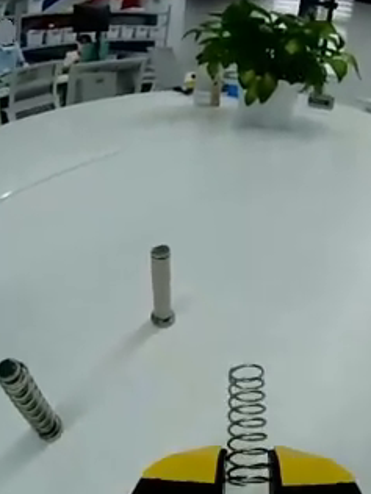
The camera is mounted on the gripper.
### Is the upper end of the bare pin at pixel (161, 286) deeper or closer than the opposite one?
Closer

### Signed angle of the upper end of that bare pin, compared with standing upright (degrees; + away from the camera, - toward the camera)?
-1

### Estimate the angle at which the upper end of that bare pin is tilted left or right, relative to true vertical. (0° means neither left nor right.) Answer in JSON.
{"direction": "none", "degrees": 0}

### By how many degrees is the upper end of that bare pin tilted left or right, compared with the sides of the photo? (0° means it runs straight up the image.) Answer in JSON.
{"direction": "left", "degrees": 3}

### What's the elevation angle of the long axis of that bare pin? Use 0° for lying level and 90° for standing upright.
89°

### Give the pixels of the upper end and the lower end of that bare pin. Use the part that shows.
(159, 244) and (163, 327)

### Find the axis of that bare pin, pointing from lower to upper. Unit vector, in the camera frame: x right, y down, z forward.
(0.02, -0.82, -0.57)

